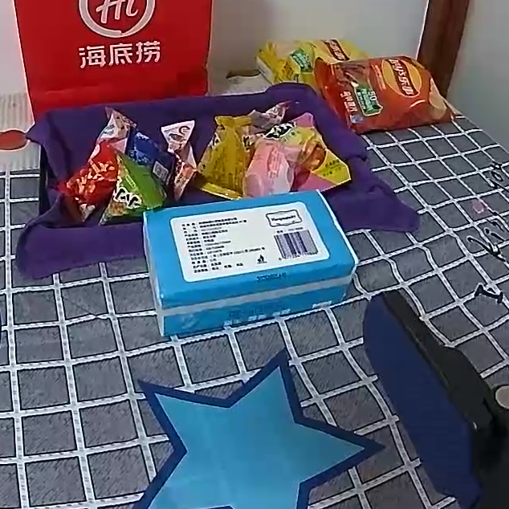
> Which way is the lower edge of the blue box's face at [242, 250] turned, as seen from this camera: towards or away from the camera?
towards the camera
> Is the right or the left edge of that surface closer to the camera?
the left edge
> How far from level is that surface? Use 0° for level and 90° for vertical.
4°
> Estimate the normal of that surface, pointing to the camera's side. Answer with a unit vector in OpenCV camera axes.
(0.13, -0.63, -0.77)
